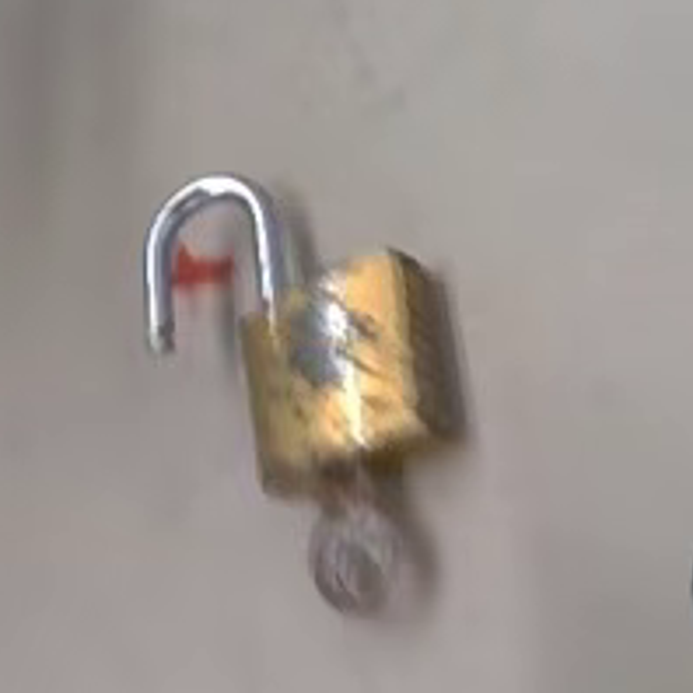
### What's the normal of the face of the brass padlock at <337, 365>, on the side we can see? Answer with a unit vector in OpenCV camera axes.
[-0.59, -0.28, -0.76]

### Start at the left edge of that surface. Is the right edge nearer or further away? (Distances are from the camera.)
Nearer.

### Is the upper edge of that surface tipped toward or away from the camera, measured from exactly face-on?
Away from the camera.

